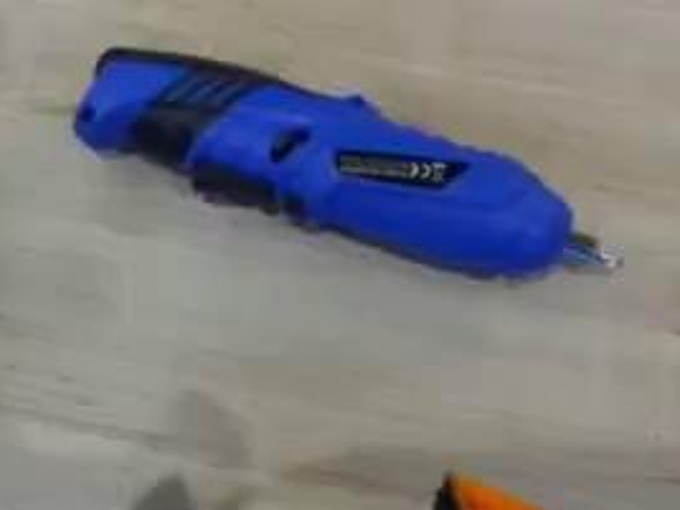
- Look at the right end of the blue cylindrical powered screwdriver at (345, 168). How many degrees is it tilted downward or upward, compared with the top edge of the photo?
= 19 degrees downward.
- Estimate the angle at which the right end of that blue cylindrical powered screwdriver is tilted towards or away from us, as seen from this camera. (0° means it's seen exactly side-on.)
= 5 degrees towards us.
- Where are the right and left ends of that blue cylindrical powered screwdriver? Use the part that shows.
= (619, 262) and (83, 80)
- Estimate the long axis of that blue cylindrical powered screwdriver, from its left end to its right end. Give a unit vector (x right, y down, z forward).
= (0.94, 0.35, -0.06)
